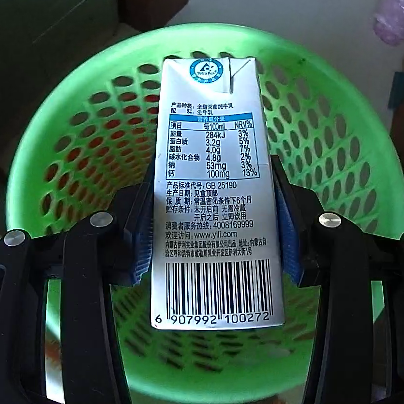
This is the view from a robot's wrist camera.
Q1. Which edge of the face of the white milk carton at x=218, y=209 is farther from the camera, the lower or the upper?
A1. the upper edge

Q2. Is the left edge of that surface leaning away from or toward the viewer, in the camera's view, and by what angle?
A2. 0 deg

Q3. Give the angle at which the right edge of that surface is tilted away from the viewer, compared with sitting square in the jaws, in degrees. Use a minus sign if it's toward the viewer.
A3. -2

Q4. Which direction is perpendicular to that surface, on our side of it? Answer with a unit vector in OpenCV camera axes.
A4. [-0.06, -0.28, -0.96]

